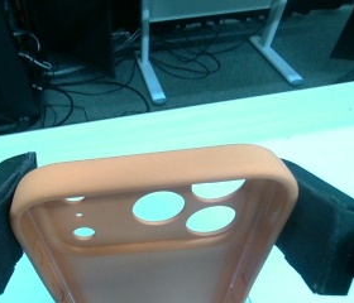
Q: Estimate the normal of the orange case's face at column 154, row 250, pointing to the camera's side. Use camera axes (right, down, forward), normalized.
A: [0.20, 0.56, -0.80]
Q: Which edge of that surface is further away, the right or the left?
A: right
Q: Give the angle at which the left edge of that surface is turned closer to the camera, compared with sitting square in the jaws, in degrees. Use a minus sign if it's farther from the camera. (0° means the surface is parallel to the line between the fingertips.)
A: 2
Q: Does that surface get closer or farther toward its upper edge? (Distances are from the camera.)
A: closer
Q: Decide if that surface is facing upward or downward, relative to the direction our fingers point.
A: down
